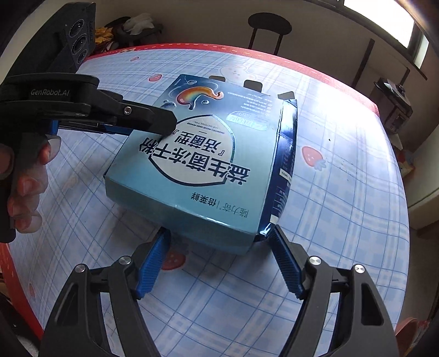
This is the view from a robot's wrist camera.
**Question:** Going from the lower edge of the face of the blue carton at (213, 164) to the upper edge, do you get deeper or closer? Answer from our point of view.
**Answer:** deeper

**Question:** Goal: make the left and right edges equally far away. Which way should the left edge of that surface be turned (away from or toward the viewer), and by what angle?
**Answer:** turn it away from the viewer by 3 deg

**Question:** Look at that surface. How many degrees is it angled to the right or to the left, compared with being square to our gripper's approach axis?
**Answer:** right by 5 deg

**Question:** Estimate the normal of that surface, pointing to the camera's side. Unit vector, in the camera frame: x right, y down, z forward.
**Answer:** x=0.07, y=-0.43, z=-0.90

